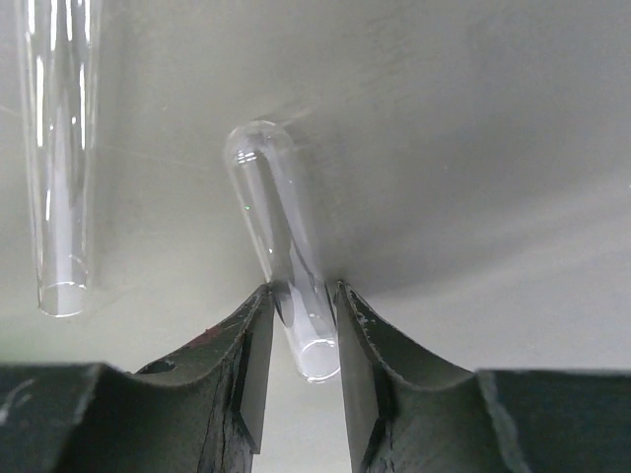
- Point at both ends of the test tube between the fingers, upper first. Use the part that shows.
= (251, 122) and (325, 381)
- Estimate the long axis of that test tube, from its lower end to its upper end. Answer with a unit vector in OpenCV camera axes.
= [-0.19, -0.82, -0.53]
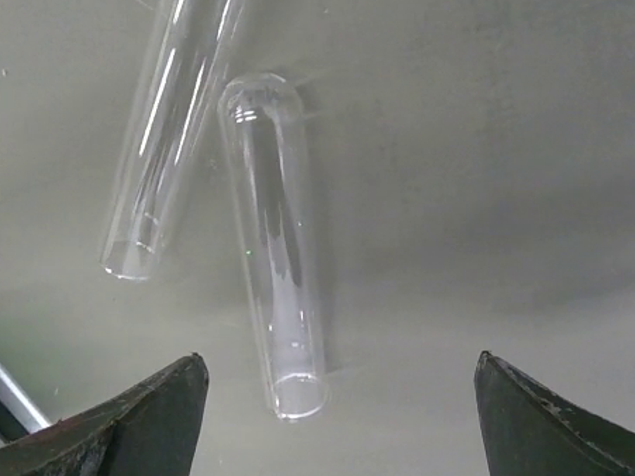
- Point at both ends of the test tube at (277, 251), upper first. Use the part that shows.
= (259, 74) and (295, 420)
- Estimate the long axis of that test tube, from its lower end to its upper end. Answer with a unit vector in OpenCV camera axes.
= [-0.05, -0.88, -0.47]
